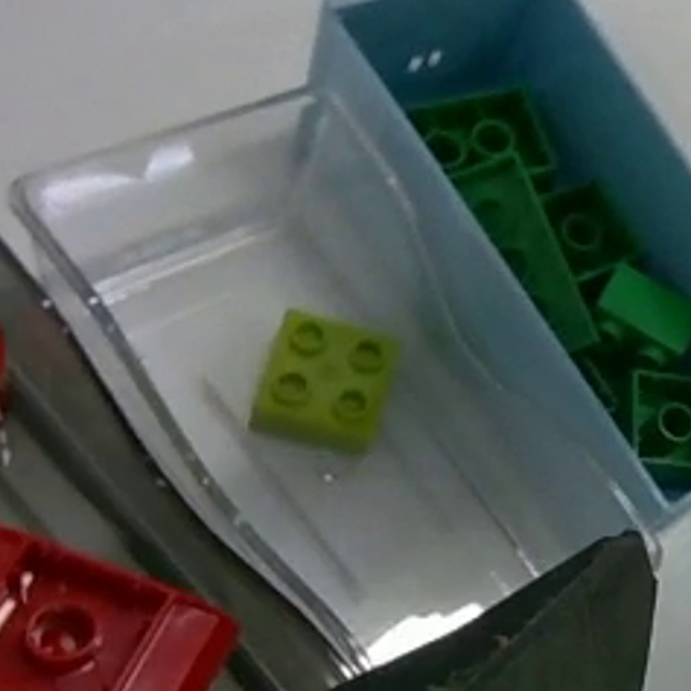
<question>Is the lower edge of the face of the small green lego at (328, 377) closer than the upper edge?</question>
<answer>yes</answer>
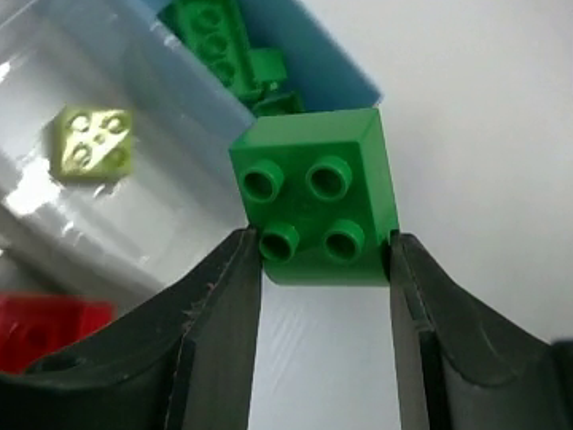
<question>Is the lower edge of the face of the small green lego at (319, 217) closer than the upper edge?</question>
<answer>no</answer>
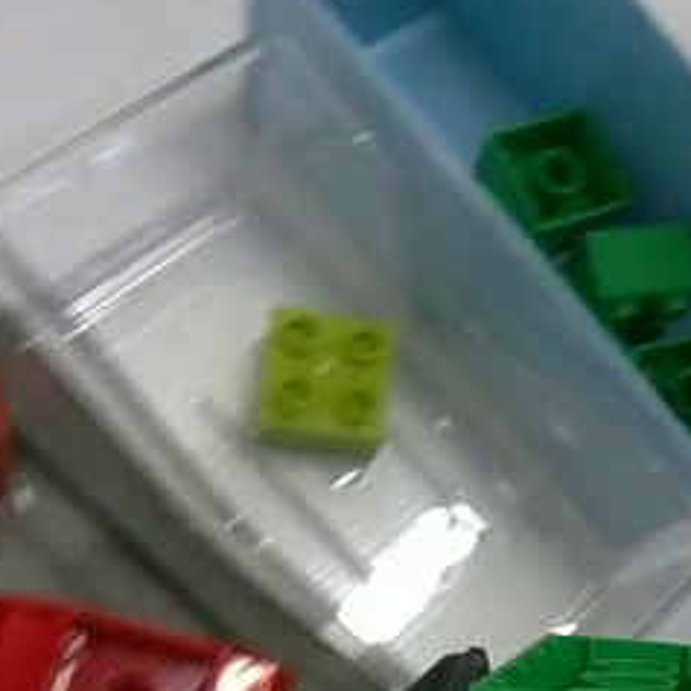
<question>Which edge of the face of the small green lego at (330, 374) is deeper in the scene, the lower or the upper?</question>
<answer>upper</answer>
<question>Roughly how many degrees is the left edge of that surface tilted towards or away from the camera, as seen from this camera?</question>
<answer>6 deg towards</answer>
